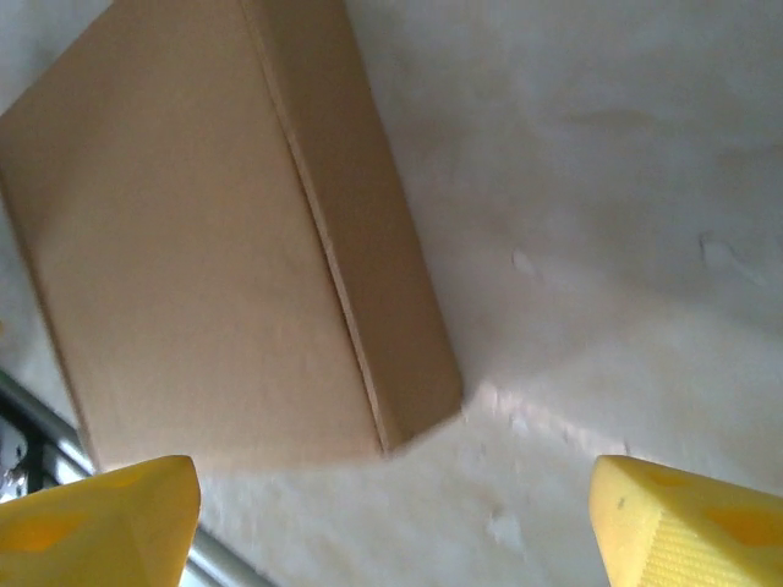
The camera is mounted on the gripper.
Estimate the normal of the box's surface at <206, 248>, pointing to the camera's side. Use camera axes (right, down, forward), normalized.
[-0.46, 0.16, -0.87]
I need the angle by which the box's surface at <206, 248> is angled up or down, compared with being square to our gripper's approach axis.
up by 15 degrees
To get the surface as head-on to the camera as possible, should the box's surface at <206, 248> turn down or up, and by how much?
turn it up by 8 degrees
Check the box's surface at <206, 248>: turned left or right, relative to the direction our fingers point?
left
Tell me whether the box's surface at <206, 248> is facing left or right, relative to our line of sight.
left
